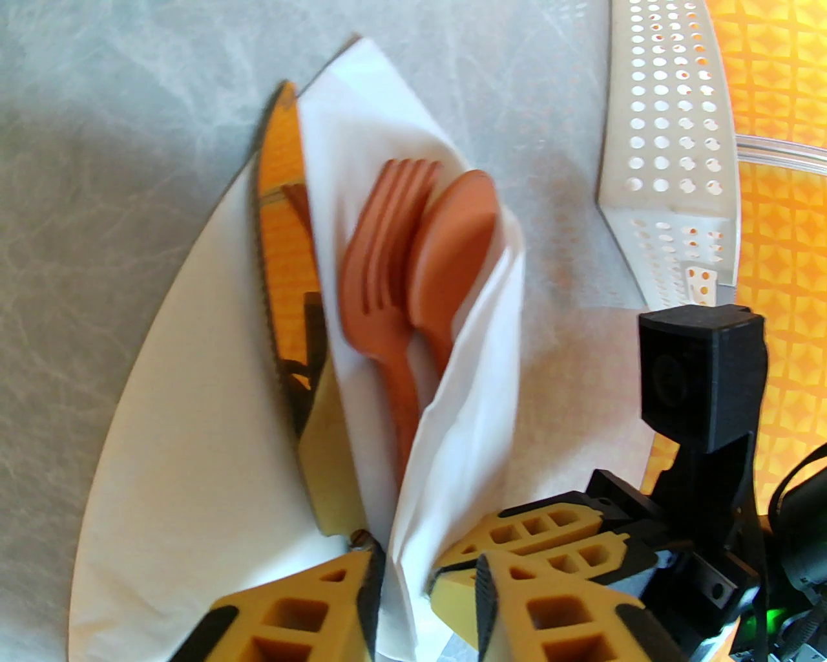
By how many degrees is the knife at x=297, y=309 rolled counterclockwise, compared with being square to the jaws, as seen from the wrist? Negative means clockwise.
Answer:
6
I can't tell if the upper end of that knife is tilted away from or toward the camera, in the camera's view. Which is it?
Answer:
toward the camera
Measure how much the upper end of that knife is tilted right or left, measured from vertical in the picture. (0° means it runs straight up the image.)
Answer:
8 degrees left
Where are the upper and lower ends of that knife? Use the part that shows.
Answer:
x=276, y=83 and x=343, y=537
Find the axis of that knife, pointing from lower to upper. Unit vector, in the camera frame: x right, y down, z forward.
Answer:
(-0.08, -0.96, -0.28)
